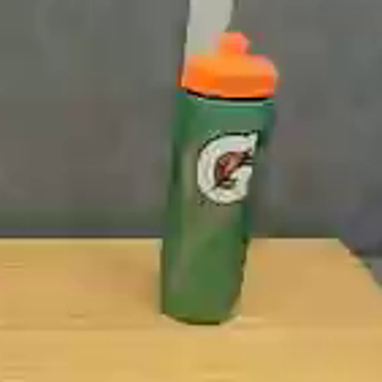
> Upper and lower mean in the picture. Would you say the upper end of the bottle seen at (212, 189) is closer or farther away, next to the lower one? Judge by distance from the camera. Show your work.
Ends: upper (235, 33); lower (191, 322)
Axis, lower to upper (right, down, forward): (0.11, -0.95, -0.30)
Result: Closer
